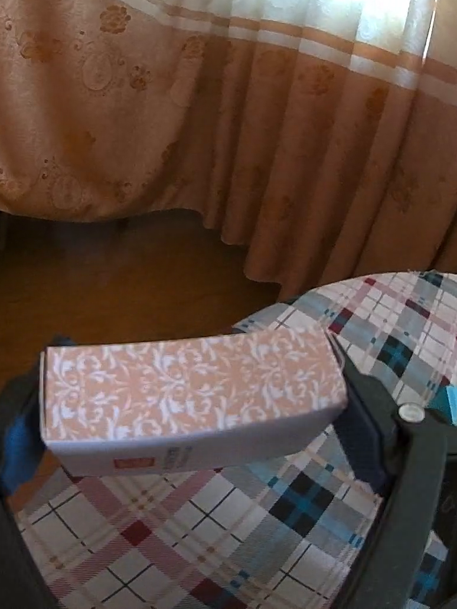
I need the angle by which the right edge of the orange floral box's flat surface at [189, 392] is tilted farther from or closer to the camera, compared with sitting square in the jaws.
farther by 6°
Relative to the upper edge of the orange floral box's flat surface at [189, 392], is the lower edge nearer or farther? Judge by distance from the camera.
nearer
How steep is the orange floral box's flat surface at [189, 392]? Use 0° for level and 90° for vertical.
6°
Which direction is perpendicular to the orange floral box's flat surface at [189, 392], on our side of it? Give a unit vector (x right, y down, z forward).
x=0.19, y=-0.57, z=-0.80
